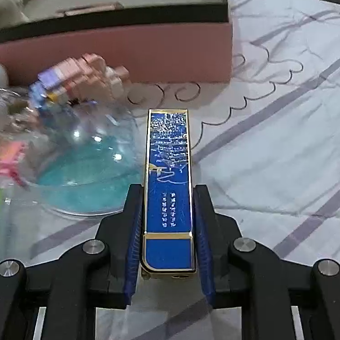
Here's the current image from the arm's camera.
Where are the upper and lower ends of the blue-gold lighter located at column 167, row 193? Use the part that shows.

column 165, row 109 and column 169, row 276

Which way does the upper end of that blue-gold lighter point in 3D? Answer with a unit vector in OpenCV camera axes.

x=-0.03, y=-0.83, z=0.56

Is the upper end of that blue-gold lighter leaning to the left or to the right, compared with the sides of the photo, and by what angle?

1 degree left

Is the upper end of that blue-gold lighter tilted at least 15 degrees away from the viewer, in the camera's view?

Yes

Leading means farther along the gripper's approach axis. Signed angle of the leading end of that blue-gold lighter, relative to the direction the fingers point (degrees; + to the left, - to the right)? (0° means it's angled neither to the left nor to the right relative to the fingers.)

1

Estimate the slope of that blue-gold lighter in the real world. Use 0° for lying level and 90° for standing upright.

3 degrees

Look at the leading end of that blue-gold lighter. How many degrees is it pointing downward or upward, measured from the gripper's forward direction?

32 degrees up

